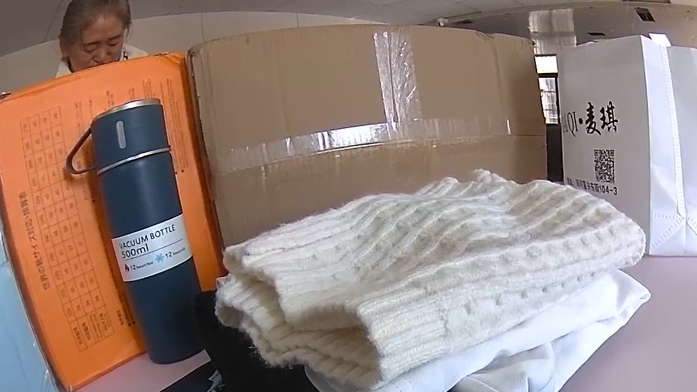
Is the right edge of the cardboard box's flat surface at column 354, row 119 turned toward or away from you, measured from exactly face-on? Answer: Away from me.
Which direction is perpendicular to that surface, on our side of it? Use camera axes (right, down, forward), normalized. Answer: (0.38, -0.02, -0.93)
